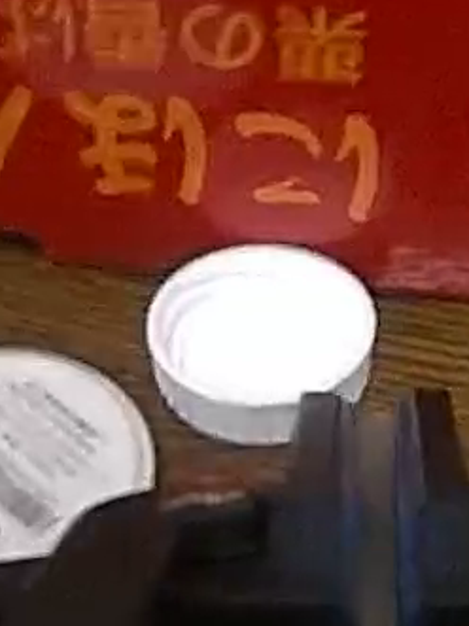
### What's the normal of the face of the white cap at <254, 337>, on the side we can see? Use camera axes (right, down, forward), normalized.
x=-0.05, y=-0.68, z=-0.73

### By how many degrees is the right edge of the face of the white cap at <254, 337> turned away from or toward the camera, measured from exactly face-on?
toward the camera by 3°

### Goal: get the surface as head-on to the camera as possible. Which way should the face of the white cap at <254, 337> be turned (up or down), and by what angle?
turn it down by 42°

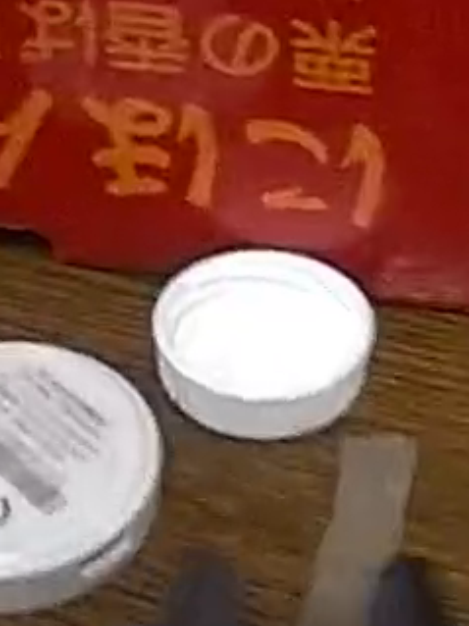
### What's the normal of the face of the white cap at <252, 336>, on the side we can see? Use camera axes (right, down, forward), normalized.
x=0.00, y=-0.67, z=-0.74

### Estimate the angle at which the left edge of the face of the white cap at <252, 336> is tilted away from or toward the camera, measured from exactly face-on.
toward the camera by 1°

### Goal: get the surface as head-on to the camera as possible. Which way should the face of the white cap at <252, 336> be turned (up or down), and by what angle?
turn it down by 41°

